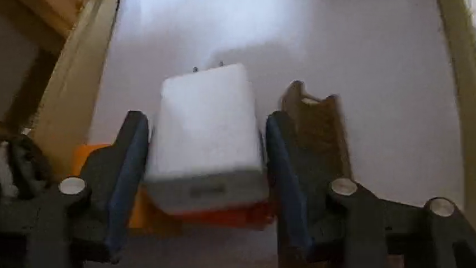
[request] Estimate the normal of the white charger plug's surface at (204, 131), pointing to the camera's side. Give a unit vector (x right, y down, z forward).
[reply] [-0.01, -0.66, -0.75]
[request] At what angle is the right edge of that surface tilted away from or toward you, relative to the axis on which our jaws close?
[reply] Toward by 4°
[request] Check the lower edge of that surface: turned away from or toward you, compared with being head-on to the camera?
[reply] Toward
